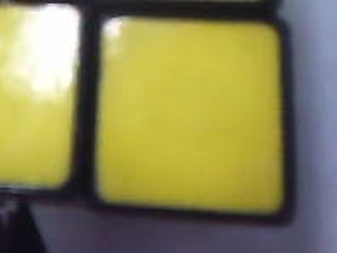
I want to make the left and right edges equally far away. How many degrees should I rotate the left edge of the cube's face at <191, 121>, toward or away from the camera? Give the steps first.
Normal (right, down, forward): x=-0.03, y=-0.06, z=-1.00
Result: 0 degrees

